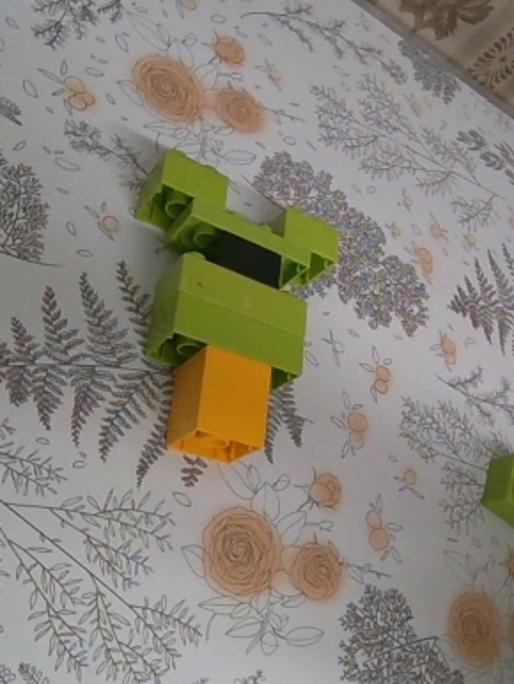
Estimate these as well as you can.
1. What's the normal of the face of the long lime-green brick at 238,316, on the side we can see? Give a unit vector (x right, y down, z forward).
(0.50, -0.34, -0.80)
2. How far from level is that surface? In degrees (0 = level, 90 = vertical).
1 degree
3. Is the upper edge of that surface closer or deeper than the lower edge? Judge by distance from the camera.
deeper
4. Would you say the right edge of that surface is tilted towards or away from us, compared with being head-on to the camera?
away from us
